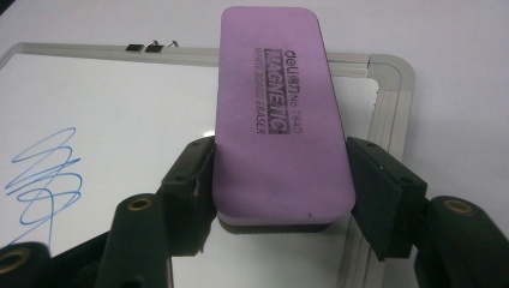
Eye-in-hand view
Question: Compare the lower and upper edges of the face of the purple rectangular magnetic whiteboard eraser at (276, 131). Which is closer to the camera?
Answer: The lower edge.

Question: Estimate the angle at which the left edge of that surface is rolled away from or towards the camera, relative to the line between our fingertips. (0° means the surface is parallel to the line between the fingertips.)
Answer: 1 degree towards the camera.

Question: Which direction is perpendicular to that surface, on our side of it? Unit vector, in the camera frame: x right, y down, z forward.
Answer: (0.02, -0.46, -0.89)

